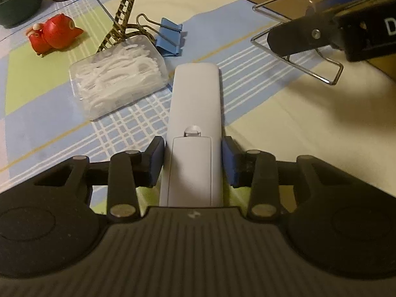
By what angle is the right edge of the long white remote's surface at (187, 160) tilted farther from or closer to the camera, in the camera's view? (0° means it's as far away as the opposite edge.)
Closer by 3°

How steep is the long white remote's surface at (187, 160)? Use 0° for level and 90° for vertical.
8°

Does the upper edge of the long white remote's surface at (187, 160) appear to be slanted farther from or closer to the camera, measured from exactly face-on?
Farther

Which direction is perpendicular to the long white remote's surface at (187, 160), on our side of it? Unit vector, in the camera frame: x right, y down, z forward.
[-0.01, -0.54, -0.84]

